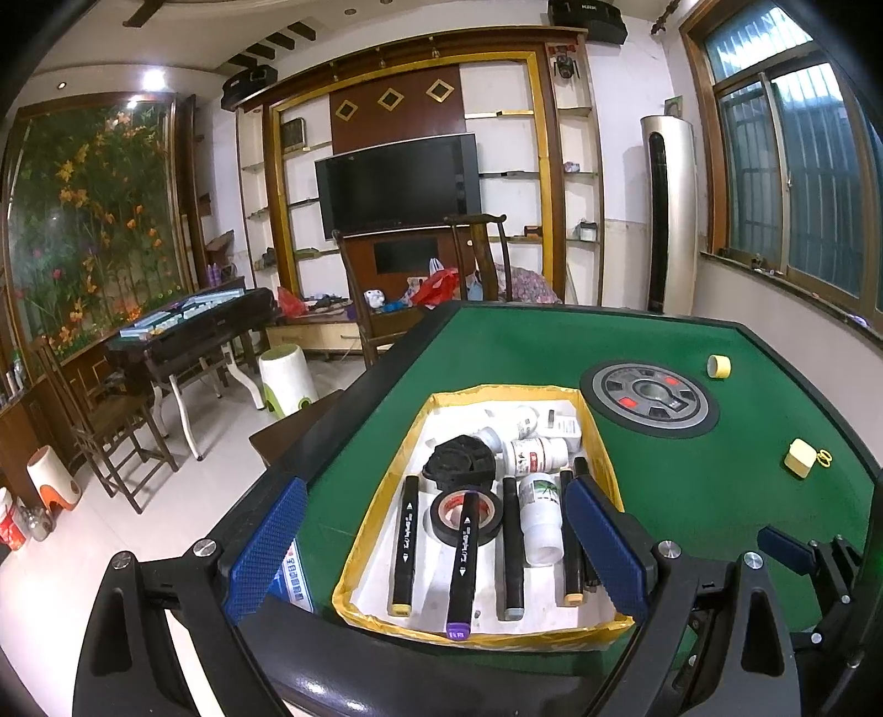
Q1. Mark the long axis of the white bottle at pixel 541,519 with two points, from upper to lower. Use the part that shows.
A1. 535,472 and 546,565

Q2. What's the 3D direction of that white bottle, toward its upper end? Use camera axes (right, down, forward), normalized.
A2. (0.07, -0.53, 0.85)

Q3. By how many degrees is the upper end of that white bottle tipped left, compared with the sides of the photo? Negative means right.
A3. 7

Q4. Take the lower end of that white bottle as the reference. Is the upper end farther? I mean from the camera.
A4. yes

